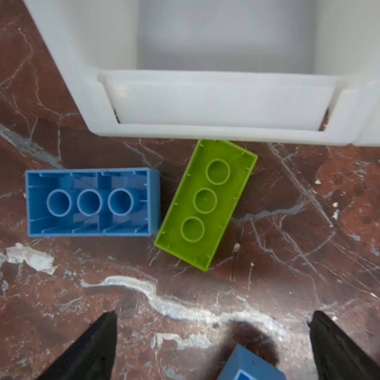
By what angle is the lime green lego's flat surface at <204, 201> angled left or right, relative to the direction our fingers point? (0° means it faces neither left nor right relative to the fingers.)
left by 5 degrees
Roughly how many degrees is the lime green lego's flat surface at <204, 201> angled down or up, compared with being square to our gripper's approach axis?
up by 27 degrees
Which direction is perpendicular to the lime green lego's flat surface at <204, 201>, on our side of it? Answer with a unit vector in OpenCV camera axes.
(-0.16, -0.01, -0.99)
